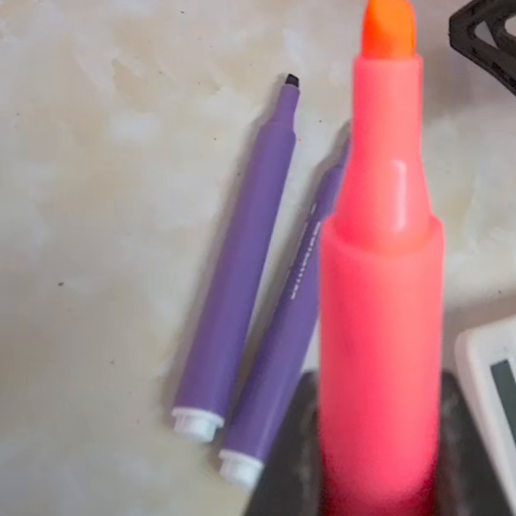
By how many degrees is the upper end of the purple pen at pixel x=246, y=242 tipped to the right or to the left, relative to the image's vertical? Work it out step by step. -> Ends: upper x=290, y=74; lower x=193, y=440
Result: Right by 15°.
